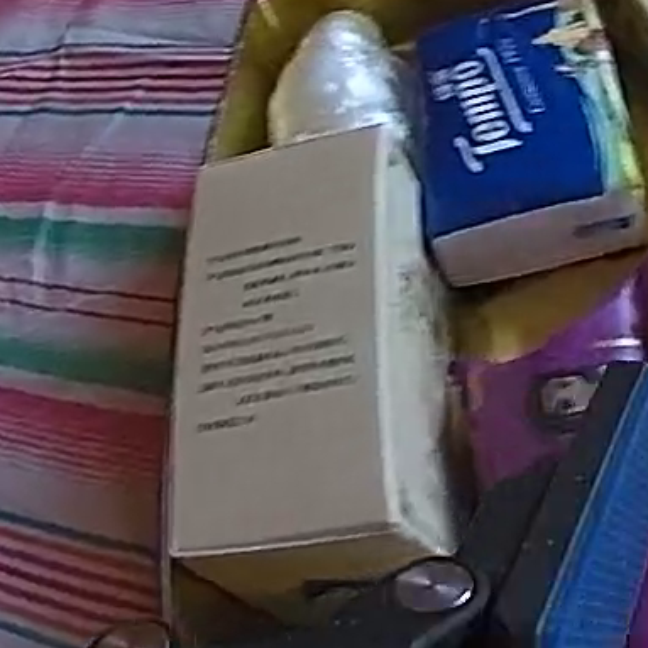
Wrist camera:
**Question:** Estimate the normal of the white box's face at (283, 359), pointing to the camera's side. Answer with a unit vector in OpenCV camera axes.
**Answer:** [-0.43, -0.47, -0.77]

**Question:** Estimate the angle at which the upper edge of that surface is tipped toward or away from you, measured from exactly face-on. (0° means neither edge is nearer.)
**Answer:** 30 degrees away from me

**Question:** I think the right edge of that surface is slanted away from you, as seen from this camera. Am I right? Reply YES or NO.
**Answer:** NO

